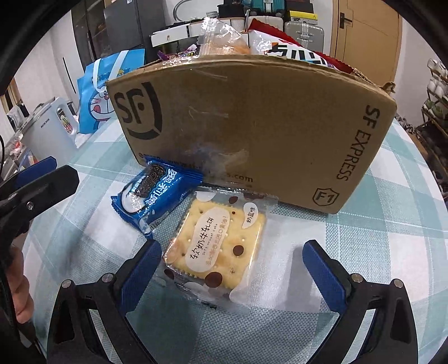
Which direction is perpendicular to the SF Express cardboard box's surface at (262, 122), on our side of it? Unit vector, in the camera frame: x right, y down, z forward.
x=-0.37, y=0.72, z=-0.59
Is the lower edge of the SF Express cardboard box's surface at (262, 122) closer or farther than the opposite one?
Farther
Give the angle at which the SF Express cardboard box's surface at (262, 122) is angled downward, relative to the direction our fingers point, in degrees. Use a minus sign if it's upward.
39
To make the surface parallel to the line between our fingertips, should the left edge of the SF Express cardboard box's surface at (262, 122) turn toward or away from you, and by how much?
Turn it 20° toward me
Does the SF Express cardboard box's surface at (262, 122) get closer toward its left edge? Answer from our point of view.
No
